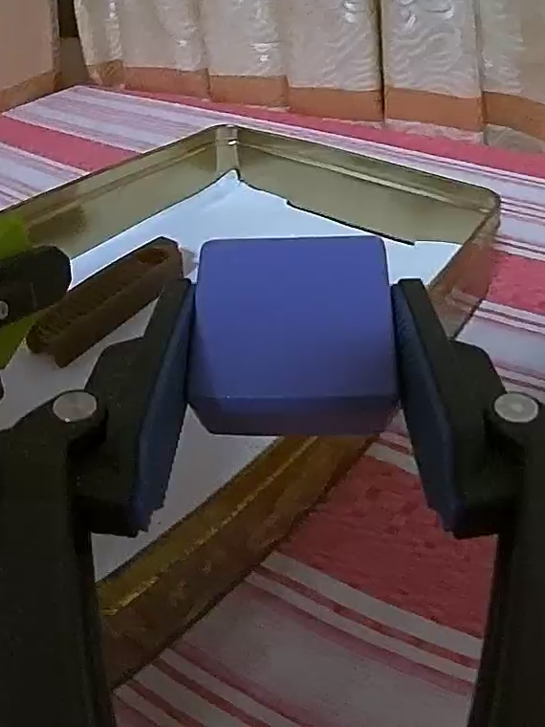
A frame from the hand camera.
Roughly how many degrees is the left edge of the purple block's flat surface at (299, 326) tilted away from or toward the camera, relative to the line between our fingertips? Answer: 3 degrees away from the camera
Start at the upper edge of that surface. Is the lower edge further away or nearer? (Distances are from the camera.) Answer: Nearer
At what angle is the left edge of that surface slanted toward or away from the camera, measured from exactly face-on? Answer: 2 degrees away from the camera
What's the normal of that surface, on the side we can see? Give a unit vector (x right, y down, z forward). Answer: (-0.07, -0.34, -0.94)
